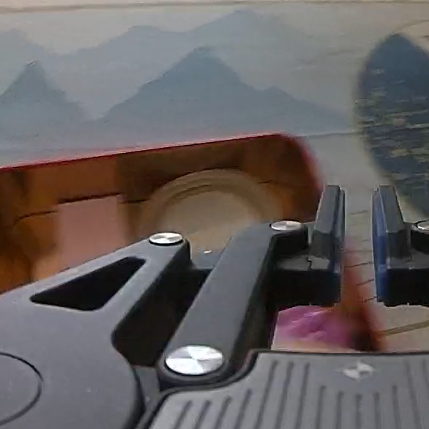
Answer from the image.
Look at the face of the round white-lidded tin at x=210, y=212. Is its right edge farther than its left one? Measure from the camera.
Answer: no
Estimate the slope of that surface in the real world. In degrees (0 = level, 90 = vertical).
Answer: 13 degrees
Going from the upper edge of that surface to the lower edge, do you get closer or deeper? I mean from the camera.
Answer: closer
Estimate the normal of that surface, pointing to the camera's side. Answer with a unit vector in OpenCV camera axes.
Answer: x=-0.21, y=-0.52, z=-0.83
